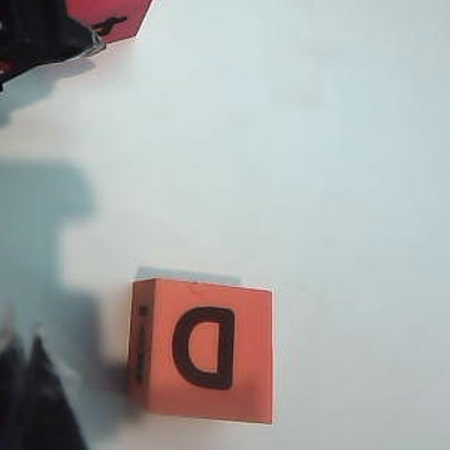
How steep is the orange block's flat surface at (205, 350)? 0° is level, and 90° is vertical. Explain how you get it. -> Normal (right, down, forward): (0.30, -0.12, -0.95)
Up: (0.31, -0.11, -0.95)
Result: 0 deg
